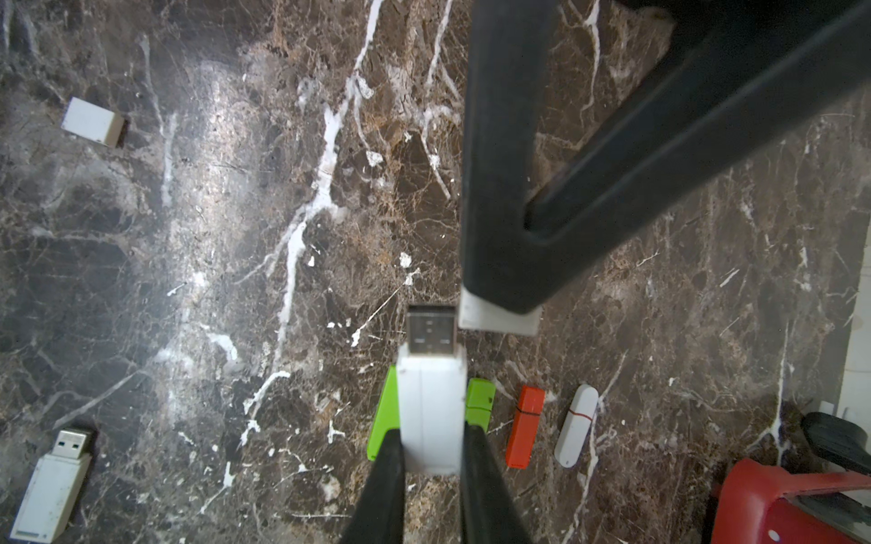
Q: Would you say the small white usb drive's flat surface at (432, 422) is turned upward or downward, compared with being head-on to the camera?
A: downward
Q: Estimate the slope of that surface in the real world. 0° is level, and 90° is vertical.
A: 24°
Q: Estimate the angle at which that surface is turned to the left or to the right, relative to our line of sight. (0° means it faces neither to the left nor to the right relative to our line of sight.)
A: 0°
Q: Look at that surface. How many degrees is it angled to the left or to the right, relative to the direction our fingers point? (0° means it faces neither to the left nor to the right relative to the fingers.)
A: to the right by 1°
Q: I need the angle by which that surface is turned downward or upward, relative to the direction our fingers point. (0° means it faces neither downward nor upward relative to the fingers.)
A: upward by 3°
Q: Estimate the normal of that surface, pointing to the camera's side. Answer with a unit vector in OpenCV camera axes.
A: (0.01, 0.40, -0.92)
